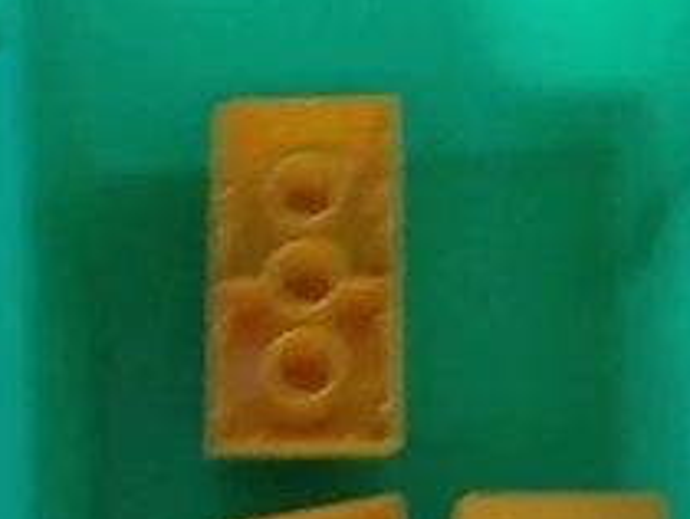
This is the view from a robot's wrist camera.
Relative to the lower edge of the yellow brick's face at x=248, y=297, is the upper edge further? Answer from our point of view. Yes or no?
yes
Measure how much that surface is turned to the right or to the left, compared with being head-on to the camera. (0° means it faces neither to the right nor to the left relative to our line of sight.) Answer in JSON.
{"direction": "none", "degrees": 0}
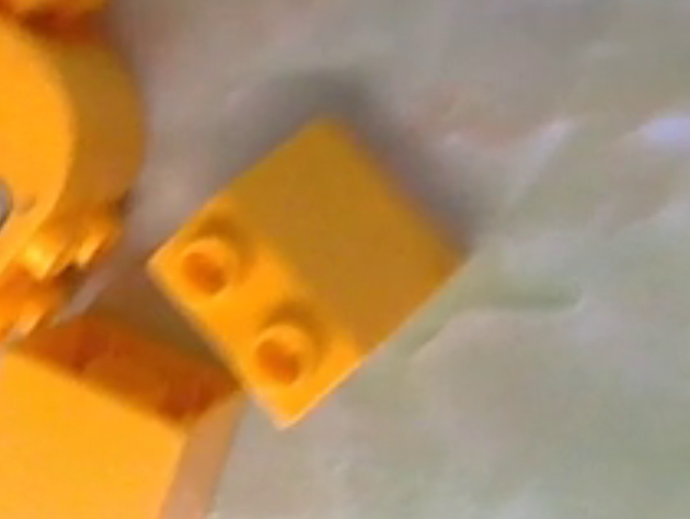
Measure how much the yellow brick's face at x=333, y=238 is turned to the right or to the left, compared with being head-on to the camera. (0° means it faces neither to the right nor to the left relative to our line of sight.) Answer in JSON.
{"direction": "right", "degrees": 26}
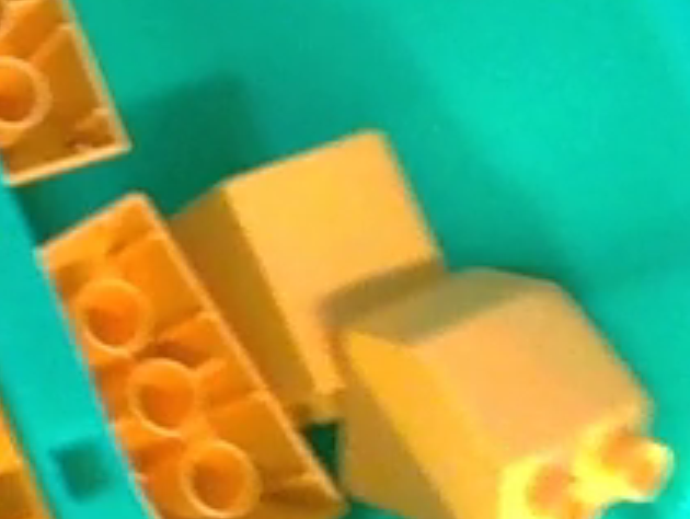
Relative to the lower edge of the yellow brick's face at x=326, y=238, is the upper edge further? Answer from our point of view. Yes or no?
yes
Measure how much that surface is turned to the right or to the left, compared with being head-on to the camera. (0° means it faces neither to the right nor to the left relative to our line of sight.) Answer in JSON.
{"direction": "right", "degrees": 35}
